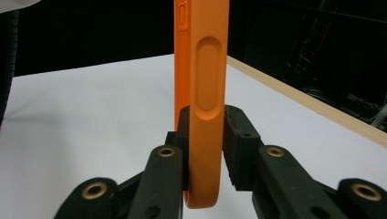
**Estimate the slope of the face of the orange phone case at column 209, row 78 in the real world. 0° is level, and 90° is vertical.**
69 deg

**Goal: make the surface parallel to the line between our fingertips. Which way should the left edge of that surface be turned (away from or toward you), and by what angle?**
turn it away from me by 2 deg

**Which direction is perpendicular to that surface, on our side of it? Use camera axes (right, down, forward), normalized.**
(0.04, 0.24, -0.97)

